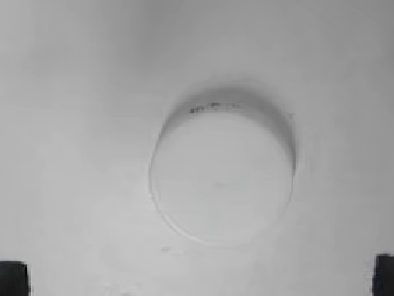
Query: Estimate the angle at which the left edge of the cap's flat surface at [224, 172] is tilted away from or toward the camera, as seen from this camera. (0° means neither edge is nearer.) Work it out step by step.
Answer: Normal (right, down, forward): x=-0.09, y=0.29, z=-0.95
Result: 3 degrees away
